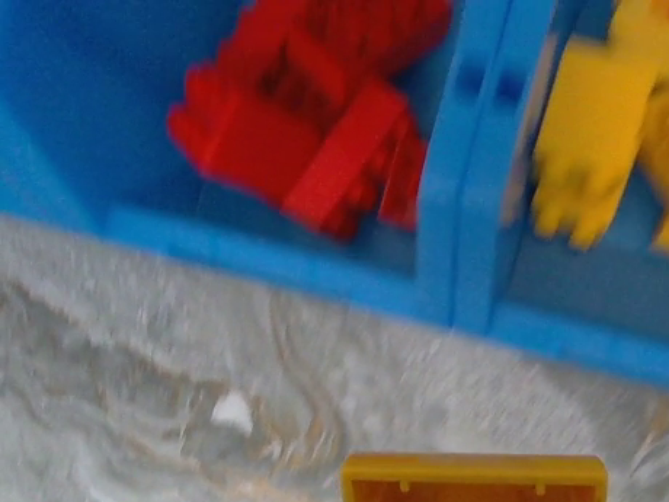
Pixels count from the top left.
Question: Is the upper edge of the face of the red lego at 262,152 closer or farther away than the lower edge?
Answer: closer

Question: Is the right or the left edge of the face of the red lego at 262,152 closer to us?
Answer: left

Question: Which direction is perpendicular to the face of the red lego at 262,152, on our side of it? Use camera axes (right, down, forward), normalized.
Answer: [0.53, 0.44, -0.73]

